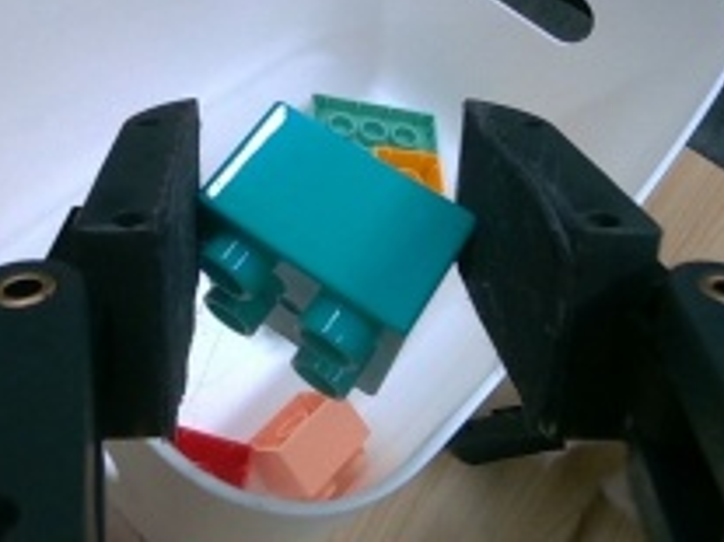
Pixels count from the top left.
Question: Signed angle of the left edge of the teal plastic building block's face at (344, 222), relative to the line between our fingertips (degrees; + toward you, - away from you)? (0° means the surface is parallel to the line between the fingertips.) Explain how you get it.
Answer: Normal (right, down, forward): (0.21, -0.37, -0.91)
Line between the fingertips: (0.99, -0.01, 0.14)
Result: 5

